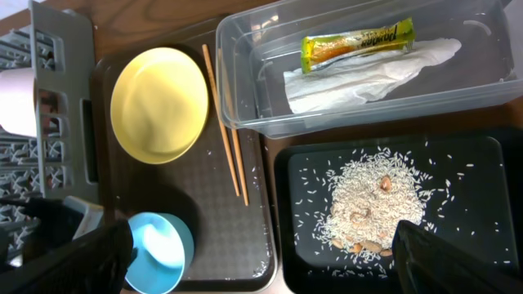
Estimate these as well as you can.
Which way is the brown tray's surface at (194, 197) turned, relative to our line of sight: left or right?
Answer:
Left.
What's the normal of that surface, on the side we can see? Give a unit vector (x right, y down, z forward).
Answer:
x=-0.29, y=-0.03, z=-0.96
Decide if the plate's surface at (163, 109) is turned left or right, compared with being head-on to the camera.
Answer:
Left.
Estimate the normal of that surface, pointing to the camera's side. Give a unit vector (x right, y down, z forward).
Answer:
x=-0.28, y=-0.02, z=-0.96
